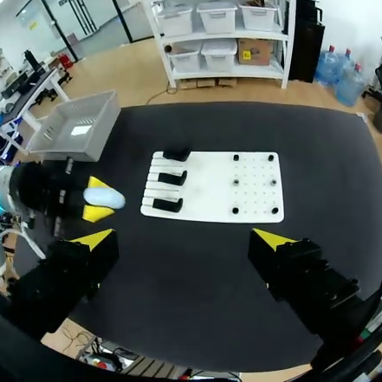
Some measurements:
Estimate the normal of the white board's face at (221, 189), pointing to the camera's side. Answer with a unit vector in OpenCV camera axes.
(-0.18, -0.36, -0.91)
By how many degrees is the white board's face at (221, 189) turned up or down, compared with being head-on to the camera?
up by 22°
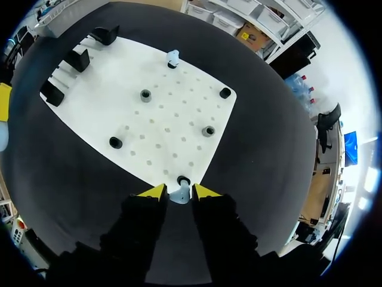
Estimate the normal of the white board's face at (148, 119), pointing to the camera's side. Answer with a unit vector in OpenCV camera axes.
(0.25, -0.10, -0.96)
